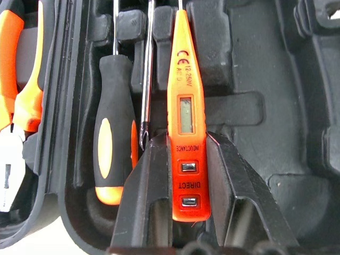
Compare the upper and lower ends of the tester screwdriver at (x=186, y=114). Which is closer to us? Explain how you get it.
Ends: lower (x=193, y=221); upper (x=179, y=0)
Axis, upper to lower (right, down, forward): x=0.04, y=0.97, z=-0.24
Result: lower
